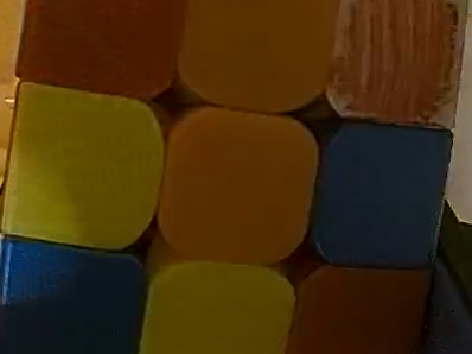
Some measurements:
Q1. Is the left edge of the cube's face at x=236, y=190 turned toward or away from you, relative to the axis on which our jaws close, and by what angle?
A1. 3 deg toward.

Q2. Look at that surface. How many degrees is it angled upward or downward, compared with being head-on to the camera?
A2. 13 deg down.

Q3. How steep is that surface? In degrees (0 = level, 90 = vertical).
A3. 17 deg.

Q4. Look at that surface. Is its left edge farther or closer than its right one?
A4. Closer.

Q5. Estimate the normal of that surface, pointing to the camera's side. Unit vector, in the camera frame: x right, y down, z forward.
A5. [0.16, 0.20, -0.97]

